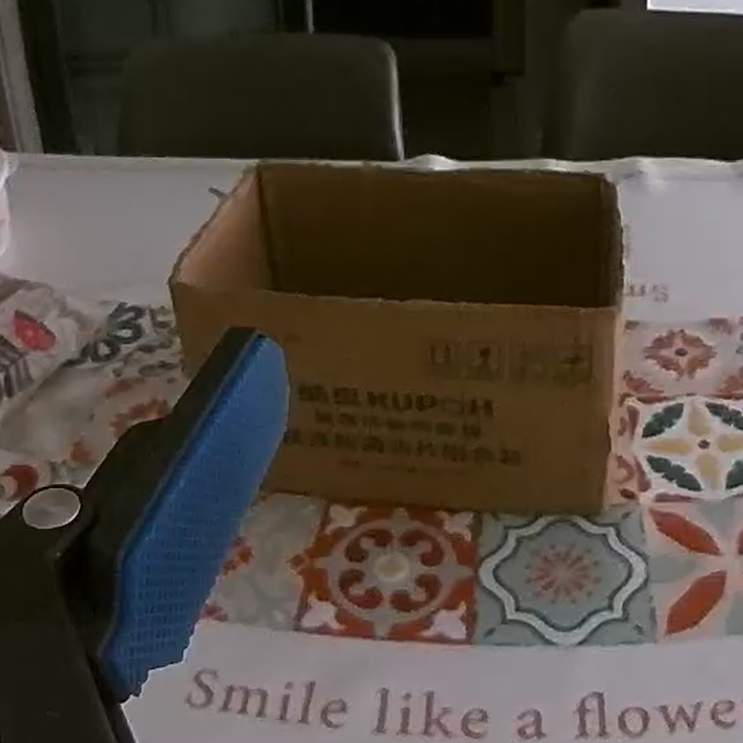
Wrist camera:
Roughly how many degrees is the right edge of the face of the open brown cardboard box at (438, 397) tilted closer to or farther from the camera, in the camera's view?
closer by 12 deg
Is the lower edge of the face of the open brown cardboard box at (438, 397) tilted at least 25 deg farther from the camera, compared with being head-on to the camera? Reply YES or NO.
YES
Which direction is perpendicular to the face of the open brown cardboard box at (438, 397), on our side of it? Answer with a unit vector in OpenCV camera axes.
[-0.23, 0.64, -0.74]
